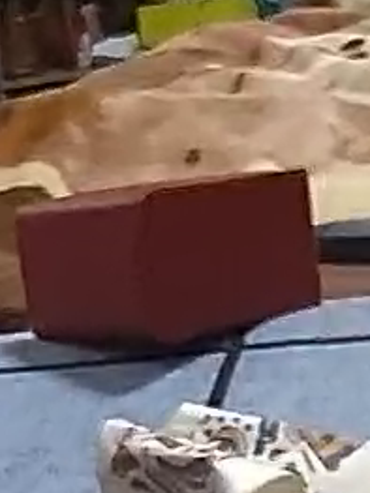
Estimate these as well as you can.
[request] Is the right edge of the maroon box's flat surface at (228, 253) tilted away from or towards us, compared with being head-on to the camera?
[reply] away from us
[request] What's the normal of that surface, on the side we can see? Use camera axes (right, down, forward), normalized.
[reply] [0.62, -0.02, -0.78]
